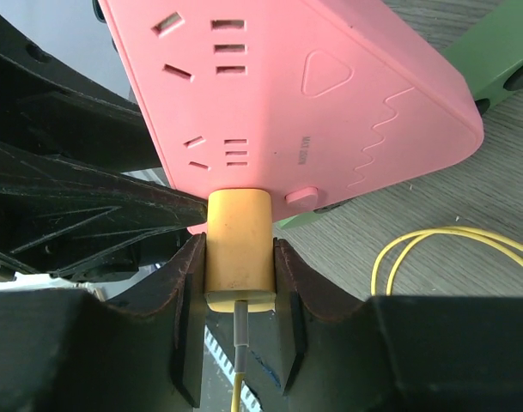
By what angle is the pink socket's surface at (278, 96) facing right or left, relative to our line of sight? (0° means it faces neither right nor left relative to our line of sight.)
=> Right by 5°.
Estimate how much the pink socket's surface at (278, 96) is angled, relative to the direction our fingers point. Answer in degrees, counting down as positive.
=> 10
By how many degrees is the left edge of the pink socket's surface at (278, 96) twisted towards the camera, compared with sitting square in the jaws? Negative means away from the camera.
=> 1
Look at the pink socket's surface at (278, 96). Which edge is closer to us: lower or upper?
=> The upper edge.
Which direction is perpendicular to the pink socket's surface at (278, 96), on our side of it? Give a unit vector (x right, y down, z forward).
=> [0.02, 0.87, -0.50]
